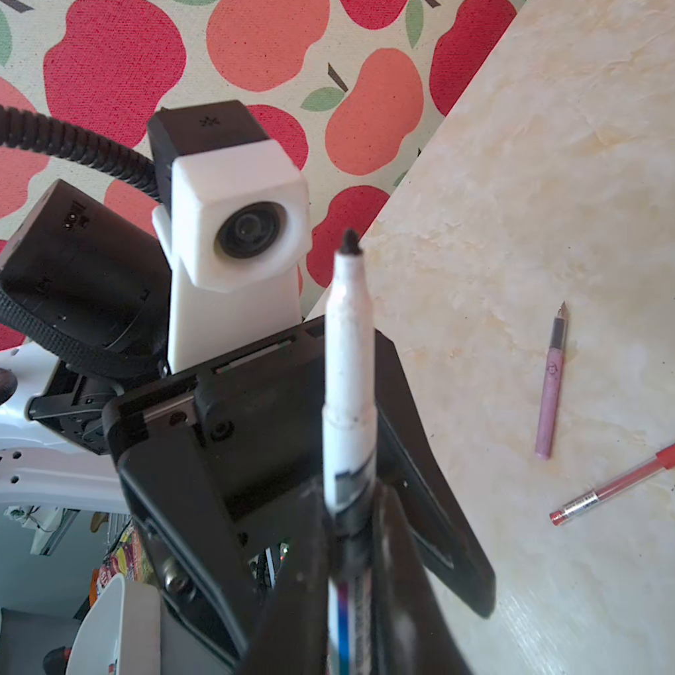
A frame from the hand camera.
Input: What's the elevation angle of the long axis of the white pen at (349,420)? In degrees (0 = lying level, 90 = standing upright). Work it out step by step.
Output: Ends: upper (345,229); lower (354,674)
Axis, lower to upper (right, down, forward): [-0.03, -0.92, -0.40]
Up: [-0.74, -0.36, -0.57]
Result: 35 degrees.
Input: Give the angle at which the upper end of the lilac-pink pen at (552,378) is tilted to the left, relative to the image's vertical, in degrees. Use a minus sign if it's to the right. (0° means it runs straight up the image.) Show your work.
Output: Ends: upper (563,302); lower (542,458)
Result: -8
